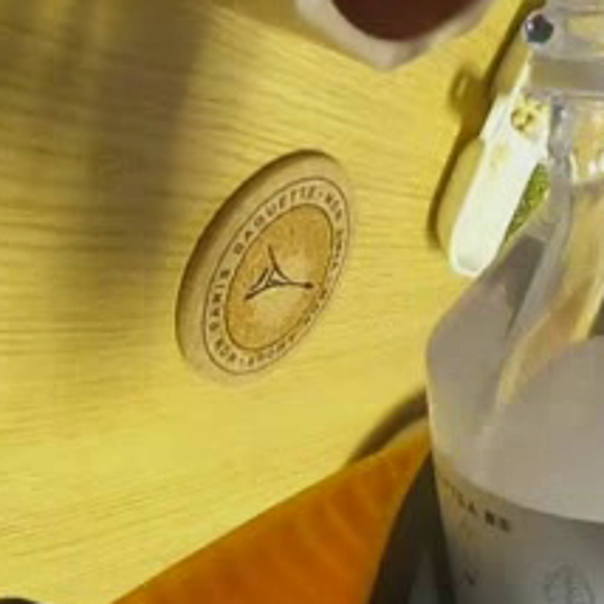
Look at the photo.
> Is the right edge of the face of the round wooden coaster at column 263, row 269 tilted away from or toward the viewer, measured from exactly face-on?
Away from the viewer
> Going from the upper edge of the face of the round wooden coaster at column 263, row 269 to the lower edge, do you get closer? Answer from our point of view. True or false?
False
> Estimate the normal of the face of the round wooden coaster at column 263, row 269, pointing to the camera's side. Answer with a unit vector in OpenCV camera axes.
[0.78, 0.36, -0.51]
